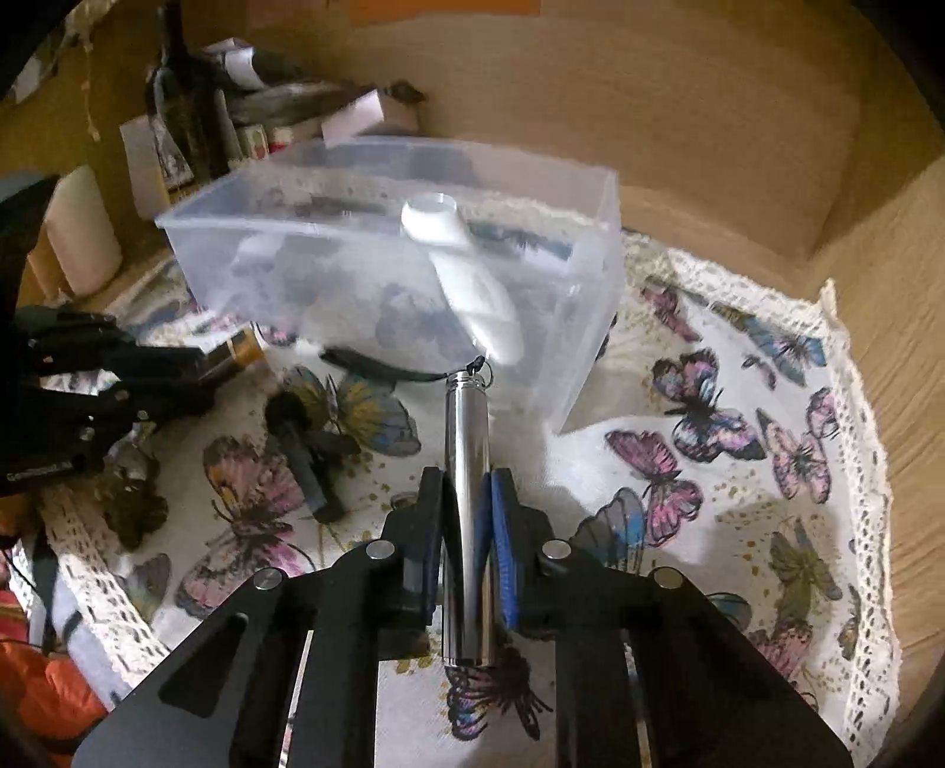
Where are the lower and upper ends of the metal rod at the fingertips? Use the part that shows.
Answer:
(469,666) and (465,370)
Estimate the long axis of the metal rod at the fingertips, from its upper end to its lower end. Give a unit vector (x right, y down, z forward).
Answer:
(0.02, 0.81, -0.59)
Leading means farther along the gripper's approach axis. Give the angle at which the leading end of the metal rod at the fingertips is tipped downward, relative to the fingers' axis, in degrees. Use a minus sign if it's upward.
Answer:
-40
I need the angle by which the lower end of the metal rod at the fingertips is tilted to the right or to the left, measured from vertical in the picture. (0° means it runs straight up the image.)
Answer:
right by 1°
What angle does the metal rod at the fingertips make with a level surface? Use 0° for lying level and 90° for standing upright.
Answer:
3°
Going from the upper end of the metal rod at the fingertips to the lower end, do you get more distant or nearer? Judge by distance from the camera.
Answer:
nearer
